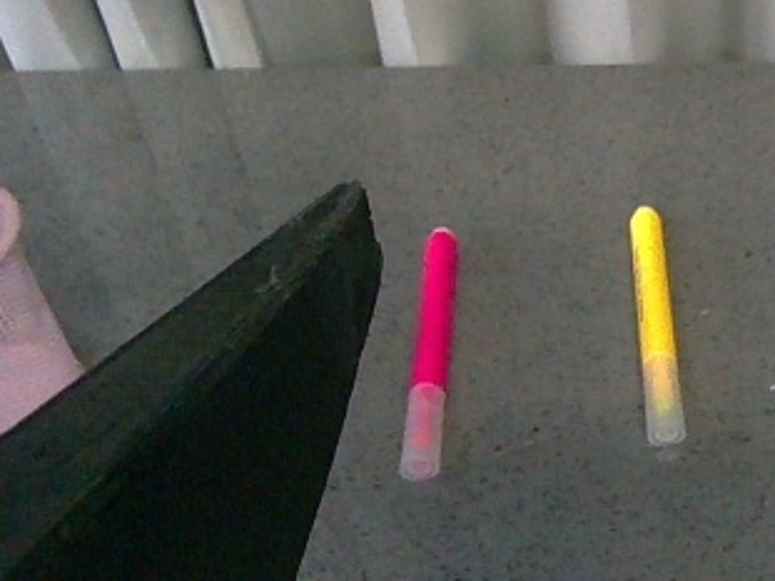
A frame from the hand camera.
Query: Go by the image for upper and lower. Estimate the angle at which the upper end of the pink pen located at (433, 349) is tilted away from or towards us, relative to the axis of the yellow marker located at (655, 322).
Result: 0 deg
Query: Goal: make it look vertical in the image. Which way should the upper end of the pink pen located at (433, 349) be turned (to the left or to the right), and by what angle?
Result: turn it 6 deg left
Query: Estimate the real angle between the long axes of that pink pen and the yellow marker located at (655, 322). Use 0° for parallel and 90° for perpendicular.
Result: 1 deg
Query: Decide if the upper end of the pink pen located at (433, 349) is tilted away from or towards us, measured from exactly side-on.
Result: away
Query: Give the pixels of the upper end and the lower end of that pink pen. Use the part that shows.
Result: (446, 228) and (418, 480)
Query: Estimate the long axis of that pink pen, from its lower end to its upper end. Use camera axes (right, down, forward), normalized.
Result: [0.10, -0.74, 0.67]
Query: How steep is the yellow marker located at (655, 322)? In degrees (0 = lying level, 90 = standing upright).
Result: 3 deg
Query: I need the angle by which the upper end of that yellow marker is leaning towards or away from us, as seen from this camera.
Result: 41 deg away
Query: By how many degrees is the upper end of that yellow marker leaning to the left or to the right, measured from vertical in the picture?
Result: 5 deg left
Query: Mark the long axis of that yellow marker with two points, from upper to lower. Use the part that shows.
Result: (644, 207) and (666, 445)
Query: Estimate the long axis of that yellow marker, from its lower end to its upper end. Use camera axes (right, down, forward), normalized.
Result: [0.12, -0.73, 0.67]
